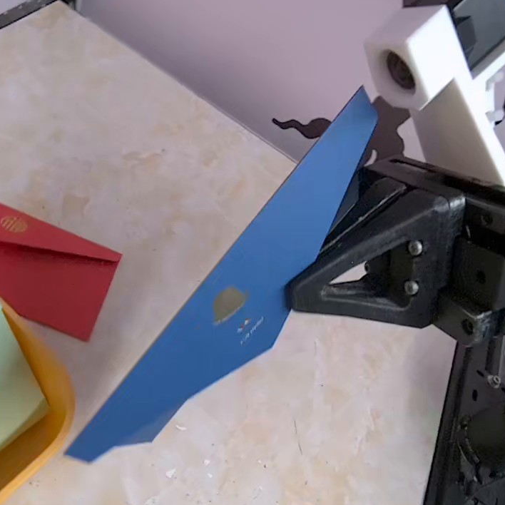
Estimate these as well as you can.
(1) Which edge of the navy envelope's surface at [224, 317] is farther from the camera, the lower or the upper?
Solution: lower
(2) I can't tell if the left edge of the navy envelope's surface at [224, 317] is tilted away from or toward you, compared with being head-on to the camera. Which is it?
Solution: toward
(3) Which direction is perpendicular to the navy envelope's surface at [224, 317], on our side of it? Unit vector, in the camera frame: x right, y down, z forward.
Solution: (0.39, 0.27, -0.88)
